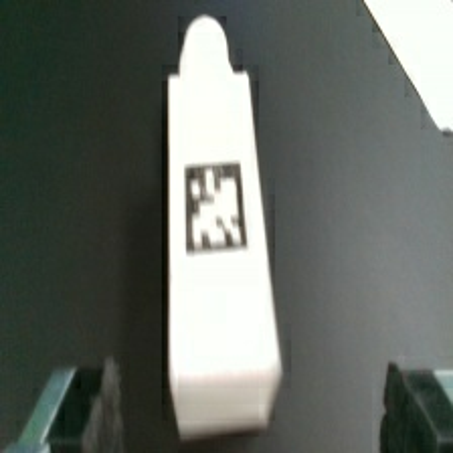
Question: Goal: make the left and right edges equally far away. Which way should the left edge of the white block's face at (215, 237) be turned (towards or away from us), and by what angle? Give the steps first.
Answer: Normal (right, down, forward): (0.03, -0.54, -0.84)
Result: 0°

